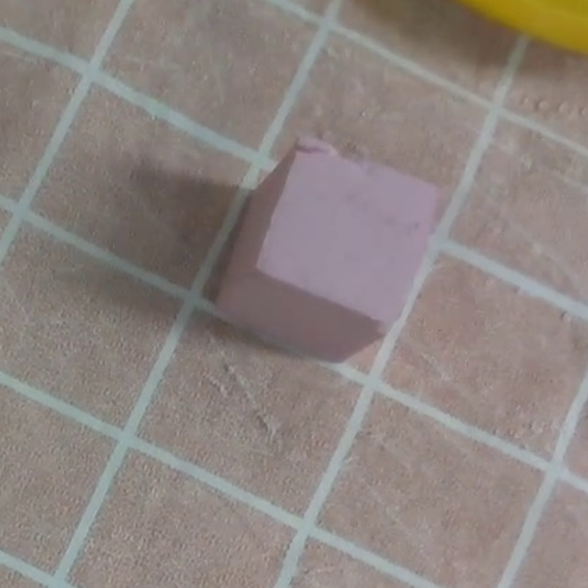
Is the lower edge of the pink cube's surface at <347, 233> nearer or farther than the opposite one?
Nearer.
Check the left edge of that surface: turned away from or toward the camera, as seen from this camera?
Toward the camera.
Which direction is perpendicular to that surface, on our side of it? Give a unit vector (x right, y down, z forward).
[0.32, -0.30, -0.90]
